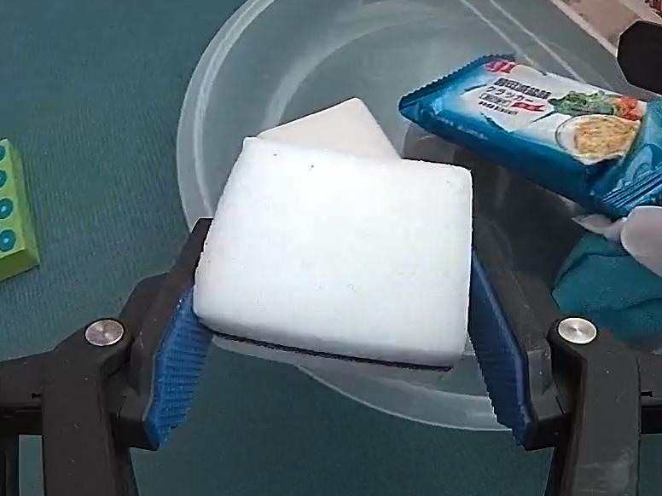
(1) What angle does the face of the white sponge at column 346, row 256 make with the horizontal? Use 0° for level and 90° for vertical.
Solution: 3°.
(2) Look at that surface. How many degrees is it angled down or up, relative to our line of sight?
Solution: 24° up.
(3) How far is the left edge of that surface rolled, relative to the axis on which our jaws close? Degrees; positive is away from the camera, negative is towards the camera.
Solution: -2
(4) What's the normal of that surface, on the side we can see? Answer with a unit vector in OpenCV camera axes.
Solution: [0.03, -0.42, -0.91]
